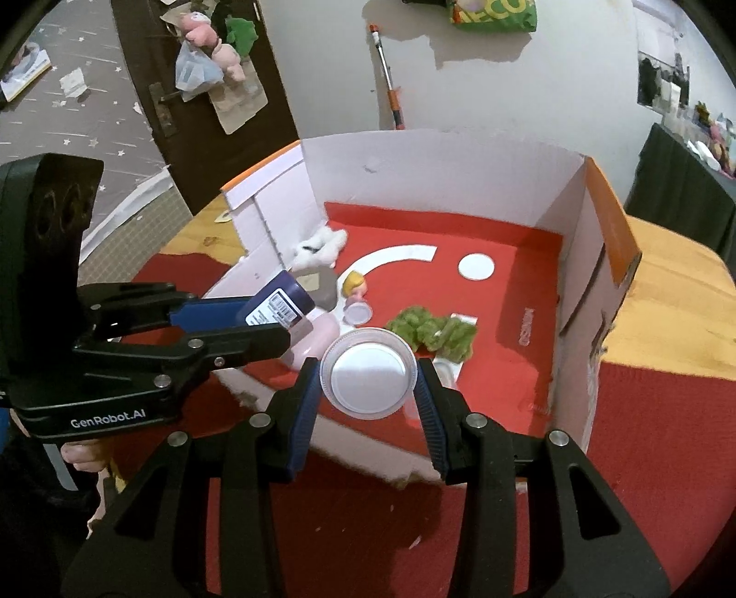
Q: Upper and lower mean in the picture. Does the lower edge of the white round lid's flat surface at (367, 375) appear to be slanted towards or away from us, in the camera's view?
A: towards
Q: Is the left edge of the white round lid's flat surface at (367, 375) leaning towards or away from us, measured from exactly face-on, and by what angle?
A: 3° away
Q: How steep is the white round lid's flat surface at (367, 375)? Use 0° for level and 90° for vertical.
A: 19°
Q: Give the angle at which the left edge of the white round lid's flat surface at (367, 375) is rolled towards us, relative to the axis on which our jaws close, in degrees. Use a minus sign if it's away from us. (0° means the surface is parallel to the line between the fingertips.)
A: -3
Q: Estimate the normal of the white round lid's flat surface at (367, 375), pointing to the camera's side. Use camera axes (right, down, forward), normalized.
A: [-0.05, -0.41, -0.91]
